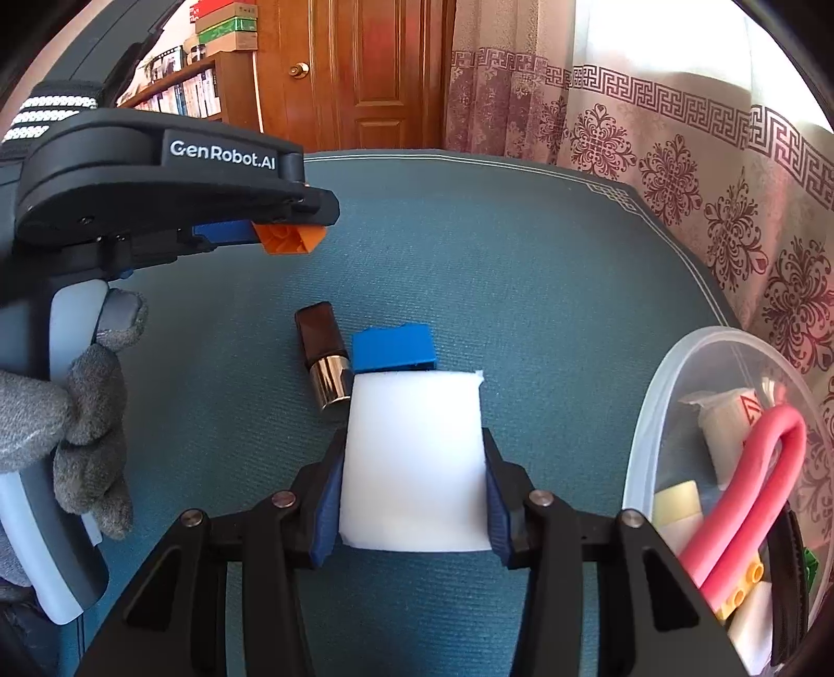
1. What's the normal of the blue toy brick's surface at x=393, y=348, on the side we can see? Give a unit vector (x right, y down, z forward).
x=-0.01, y=-0.60, z=-0.80
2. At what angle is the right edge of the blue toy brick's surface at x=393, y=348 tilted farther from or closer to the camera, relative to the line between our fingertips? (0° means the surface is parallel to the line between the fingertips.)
closer by 1°
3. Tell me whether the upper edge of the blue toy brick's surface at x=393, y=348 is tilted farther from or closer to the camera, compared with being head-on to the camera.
farther
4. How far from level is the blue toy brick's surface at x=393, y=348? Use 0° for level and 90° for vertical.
5°
